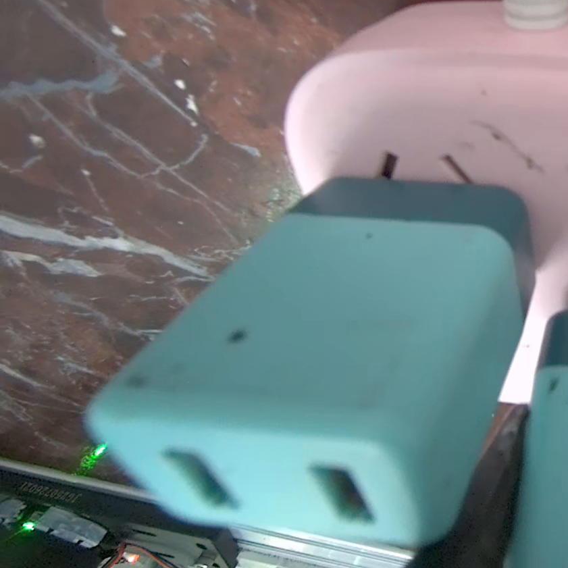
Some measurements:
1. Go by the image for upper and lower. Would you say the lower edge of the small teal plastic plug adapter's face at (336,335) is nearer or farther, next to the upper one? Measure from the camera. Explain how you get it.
Normal (right, down, forward): (-0.33, -0.69, -0.64)
Result: Nearer.
